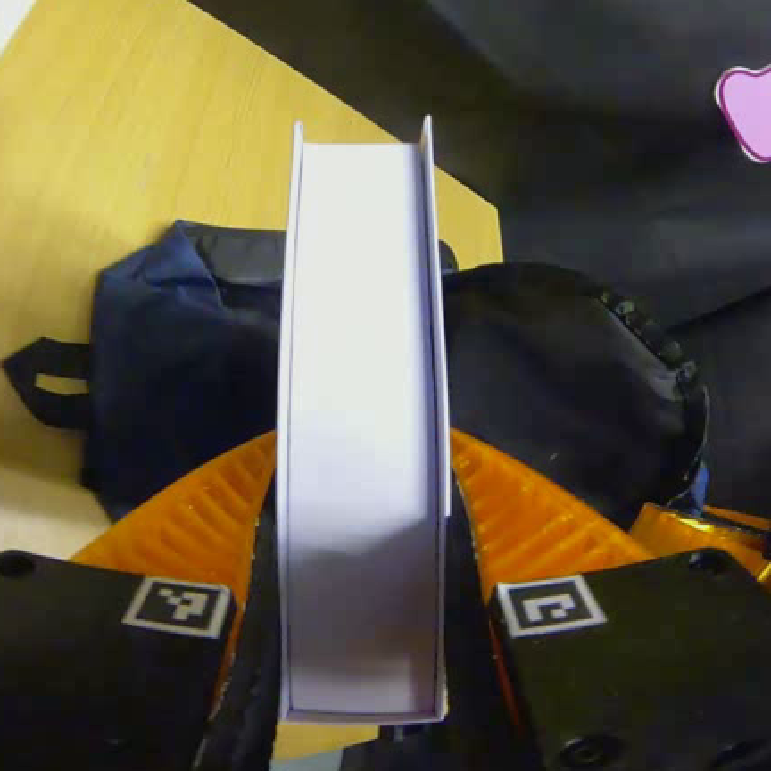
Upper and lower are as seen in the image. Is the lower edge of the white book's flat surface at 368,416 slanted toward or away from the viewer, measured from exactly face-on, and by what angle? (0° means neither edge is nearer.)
Toward by 5°

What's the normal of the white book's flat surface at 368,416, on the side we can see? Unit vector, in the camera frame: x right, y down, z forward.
(0.02, -0.15, -0.99)

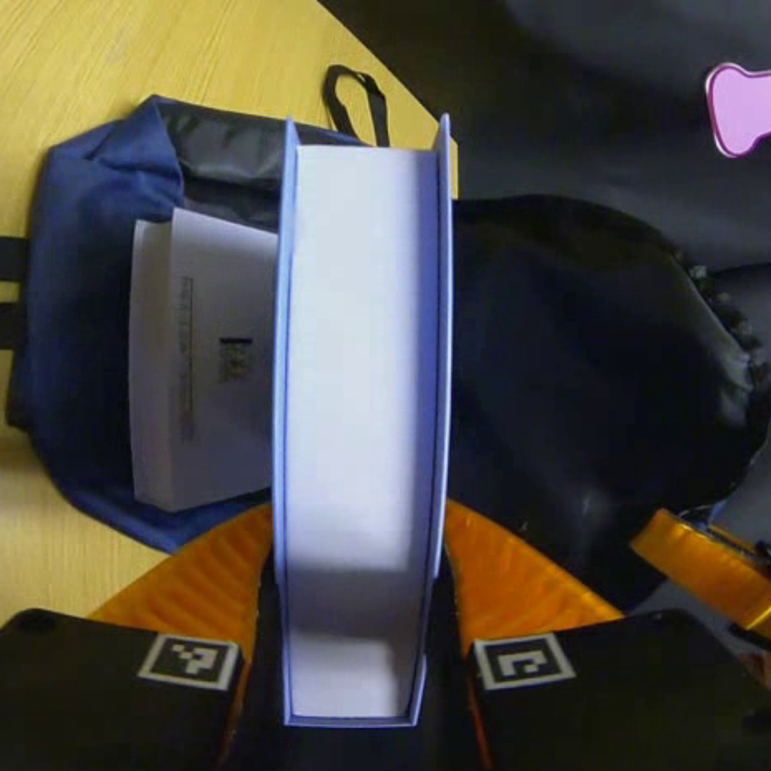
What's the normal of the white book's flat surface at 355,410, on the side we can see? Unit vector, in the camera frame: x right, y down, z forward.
(0.03, 0.05, -1.00)

